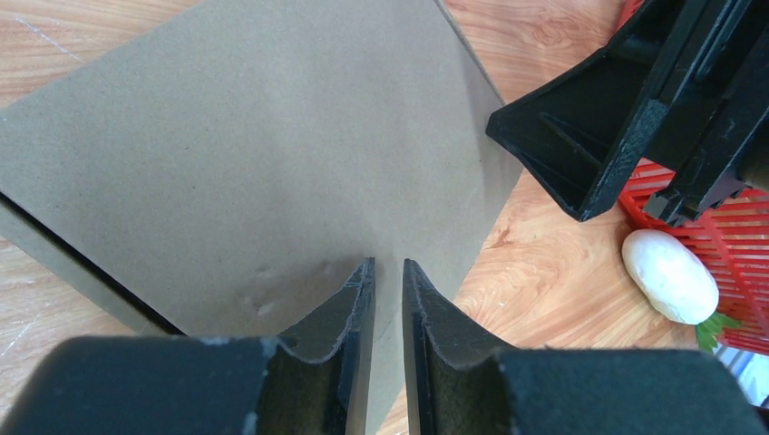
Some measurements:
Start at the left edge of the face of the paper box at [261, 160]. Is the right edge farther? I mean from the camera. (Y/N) Y
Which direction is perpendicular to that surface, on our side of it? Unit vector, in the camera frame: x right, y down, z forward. (0.56, -0.07, -0.82)
